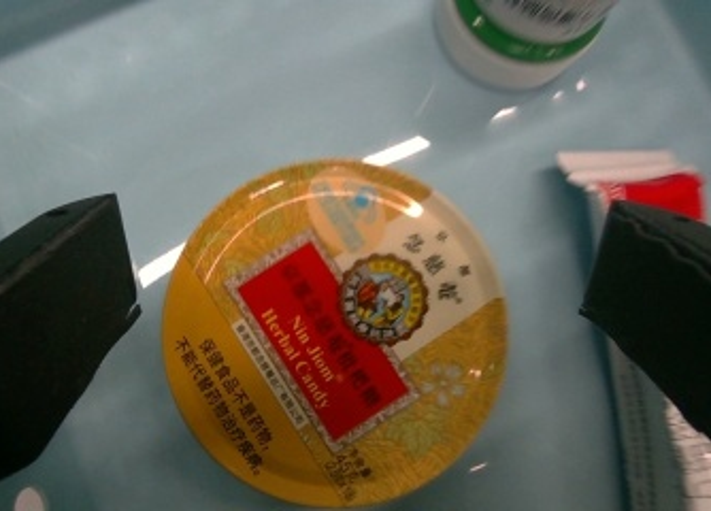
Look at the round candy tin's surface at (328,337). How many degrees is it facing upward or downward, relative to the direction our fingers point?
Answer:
up by 21 degrees
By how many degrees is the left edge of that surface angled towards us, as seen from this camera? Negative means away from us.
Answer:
2
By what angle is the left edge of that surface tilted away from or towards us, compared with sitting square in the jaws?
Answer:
towards by 1 degree
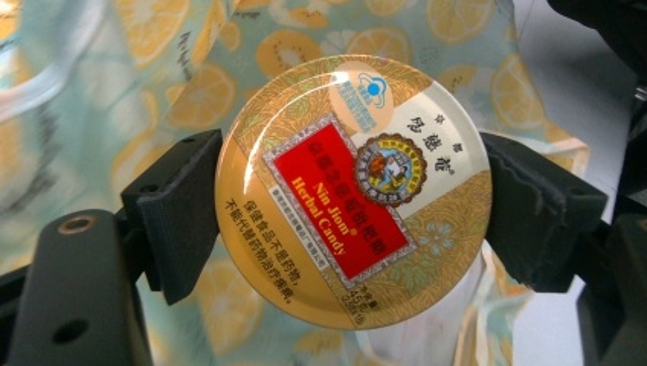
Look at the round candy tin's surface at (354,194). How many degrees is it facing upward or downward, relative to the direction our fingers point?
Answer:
up by 15 degrees
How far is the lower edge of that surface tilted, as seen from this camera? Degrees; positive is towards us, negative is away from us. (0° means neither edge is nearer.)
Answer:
-5
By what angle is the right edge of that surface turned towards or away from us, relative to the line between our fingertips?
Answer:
towards by 2 degrees
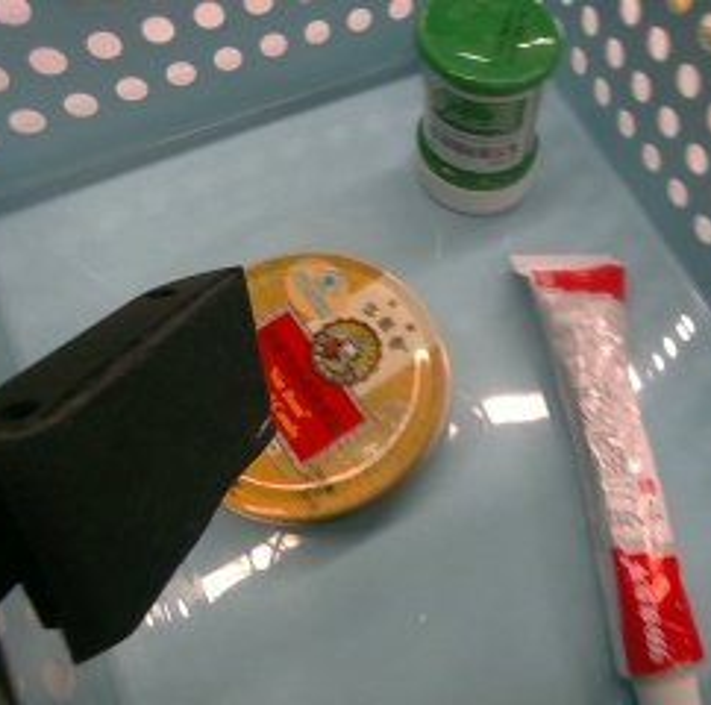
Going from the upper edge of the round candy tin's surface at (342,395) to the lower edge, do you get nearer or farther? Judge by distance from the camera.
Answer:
nearer
